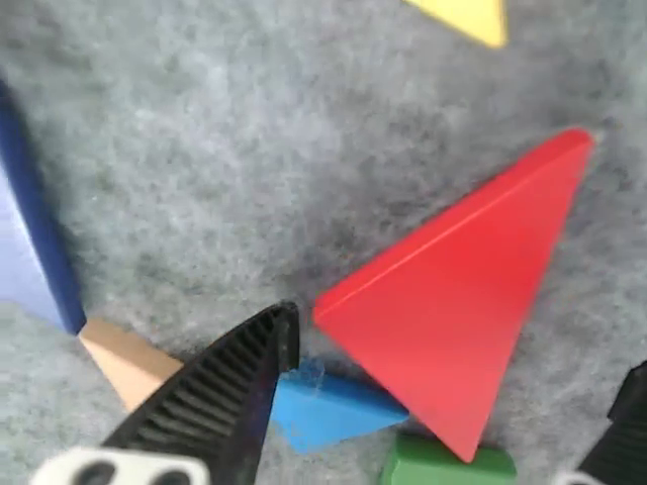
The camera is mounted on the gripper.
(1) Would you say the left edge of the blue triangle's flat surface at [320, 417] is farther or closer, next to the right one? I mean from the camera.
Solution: farther
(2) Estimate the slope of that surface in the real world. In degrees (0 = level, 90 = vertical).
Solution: 4 degrees
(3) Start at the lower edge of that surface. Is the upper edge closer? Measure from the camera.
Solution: yes
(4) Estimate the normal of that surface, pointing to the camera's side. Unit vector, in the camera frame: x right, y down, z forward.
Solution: (-0.08, 0.52, -0.85)
